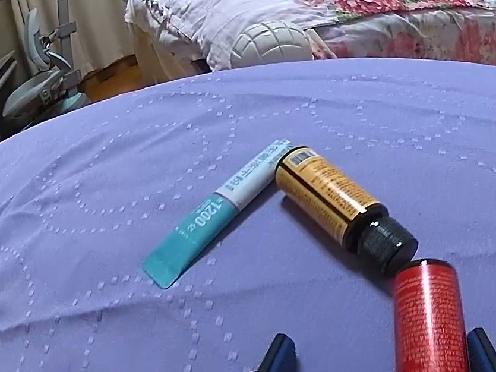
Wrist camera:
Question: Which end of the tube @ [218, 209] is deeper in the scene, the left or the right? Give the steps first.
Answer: Ends: right [291, 144]; left [151, 279]
Axis, left to right (right, down, forward): (0.71, -0.64, 0.29)
Result: Right

